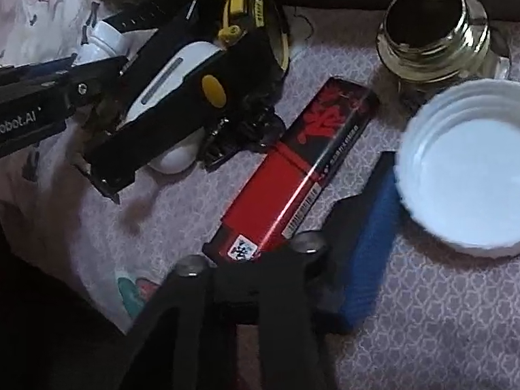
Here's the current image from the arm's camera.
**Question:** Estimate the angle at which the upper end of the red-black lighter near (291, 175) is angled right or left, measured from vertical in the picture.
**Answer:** Right by 37 deg.

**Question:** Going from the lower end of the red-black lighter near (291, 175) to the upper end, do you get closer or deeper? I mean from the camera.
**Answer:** Deeper.

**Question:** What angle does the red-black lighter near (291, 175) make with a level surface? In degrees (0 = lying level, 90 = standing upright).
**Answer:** 10 deg.

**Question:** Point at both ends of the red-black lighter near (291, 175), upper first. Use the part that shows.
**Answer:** (363, 82) and (224, 269)

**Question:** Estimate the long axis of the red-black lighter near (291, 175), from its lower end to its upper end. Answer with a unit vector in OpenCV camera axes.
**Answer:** (0.62, -0.78, 0.13)

